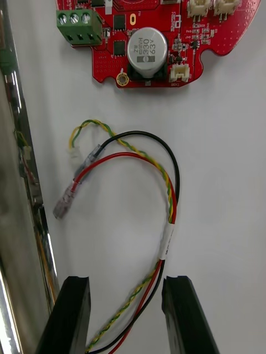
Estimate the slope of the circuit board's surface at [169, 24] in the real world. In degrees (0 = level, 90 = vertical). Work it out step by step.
Normal (right, down, forward): [-0.14, 0.25, -0.96]
Up: [0.04, 0.24, -0.97]
Result: 10 degrees
